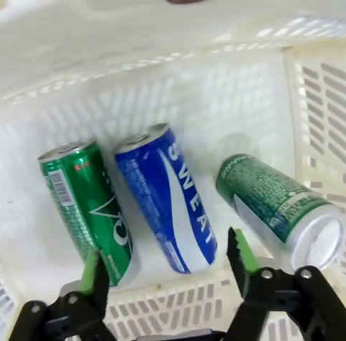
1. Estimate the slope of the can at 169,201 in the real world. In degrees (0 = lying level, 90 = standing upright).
0 degrees.
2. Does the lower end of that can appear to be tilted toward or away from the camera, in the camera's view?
Away.
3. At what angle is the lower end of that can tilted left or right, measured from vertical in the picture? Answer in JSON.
{"direction": "right", "degrees": 26}
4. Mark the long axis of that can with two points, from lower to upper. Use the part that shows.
201,269 and 136,132
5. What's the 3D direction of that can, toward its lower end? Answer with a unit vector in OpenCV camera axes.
(0.39, 0.86, 0.34)
